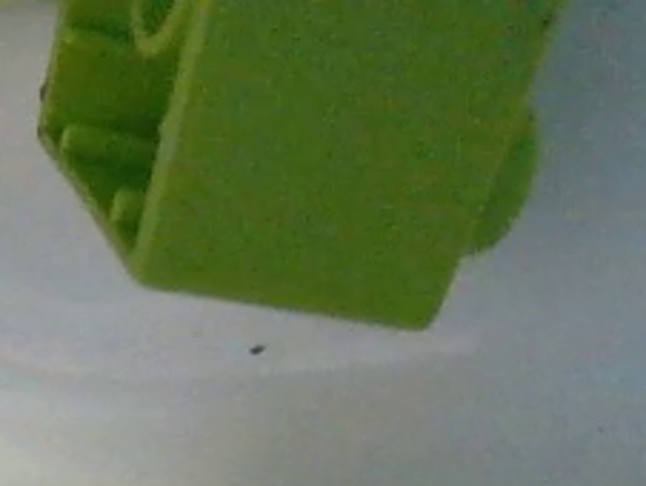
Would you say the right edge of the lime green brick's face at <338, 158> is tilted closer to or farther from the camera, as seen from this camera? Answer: farther from the camera
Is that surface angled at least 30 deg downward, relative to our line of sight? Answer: no
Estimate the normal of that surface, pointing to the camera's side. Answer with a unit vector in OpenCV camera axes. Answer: [0.31, 0.29, -0.91]
